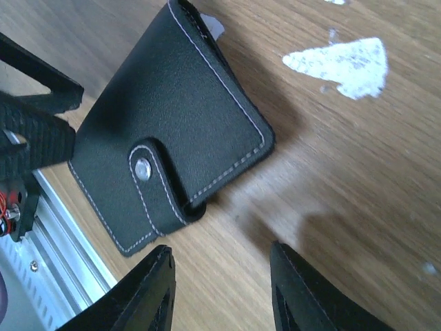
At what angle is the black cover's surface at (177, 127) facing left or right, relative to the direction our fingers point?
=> Left by 31 degrees
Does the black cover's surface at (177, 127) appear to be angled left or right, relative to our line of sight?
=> Left
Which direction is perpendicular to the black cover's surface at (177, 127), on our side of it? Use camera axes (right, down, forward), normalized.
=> x=-0.51, y=0.16, z=-0.85
